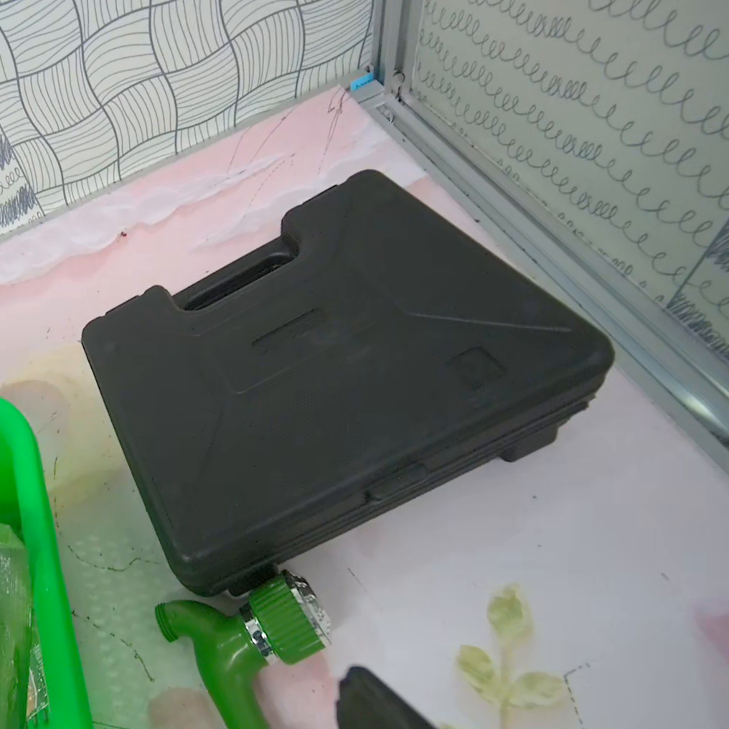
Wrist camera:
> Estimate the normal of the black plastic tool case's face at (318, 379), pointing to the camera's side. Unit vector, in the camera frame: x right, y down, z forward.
x=0.07, y=-0.60, z=-0.80
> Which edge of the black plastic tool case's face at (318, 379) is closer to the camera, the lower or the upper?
Lower.
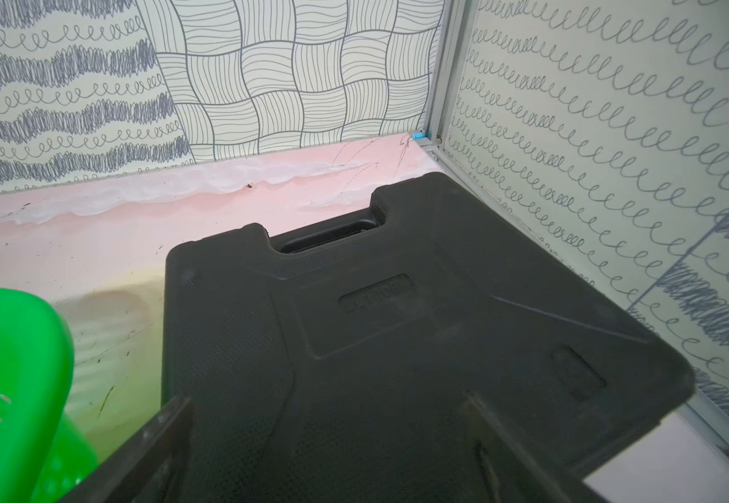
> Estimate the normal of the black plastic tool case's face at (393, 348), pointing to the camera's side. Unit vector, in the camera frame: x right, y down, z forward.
x=0.06, y=-0.71, z=-0.70
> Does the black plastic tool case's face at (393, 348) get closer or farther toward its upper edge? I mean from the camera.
Farther.
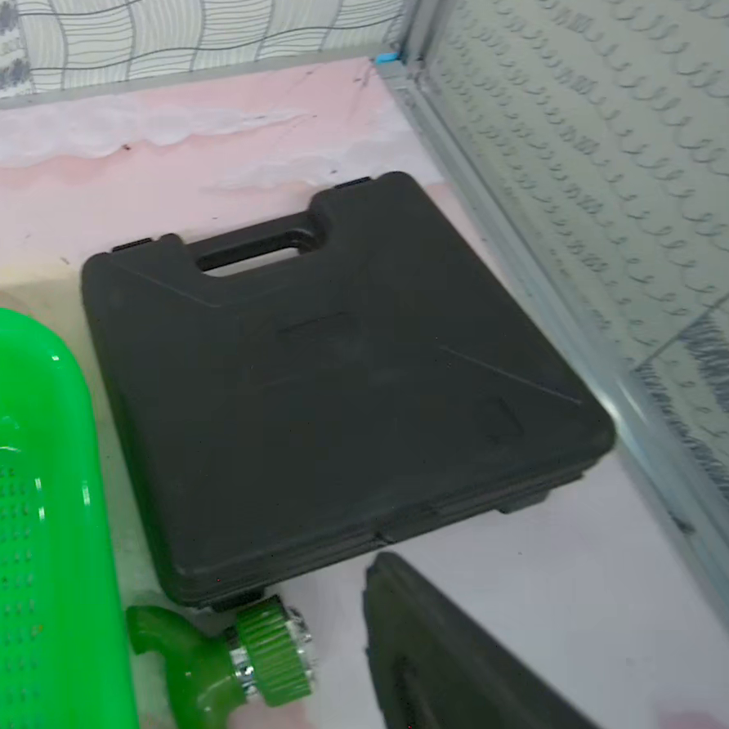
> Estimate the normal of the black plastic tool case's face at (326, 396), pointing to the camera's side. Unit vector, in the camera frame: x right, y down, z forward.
x=0.29, y=-0.48, z=-0.83
